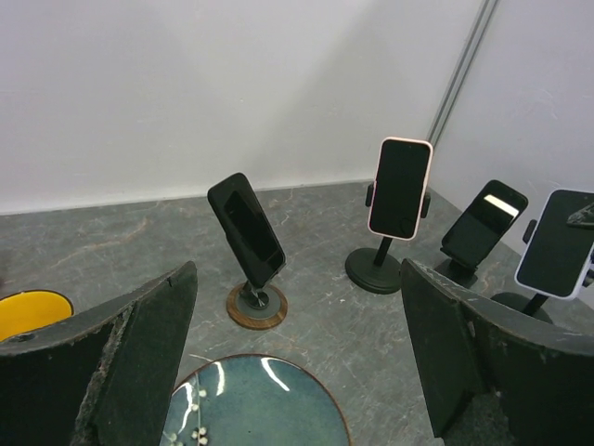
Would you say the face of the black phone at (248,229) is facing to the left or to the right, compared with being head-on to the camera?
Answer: To the right.
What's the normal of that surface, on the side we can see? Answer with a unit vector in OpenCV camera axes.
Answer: [0.78, -0.16, -0.61]
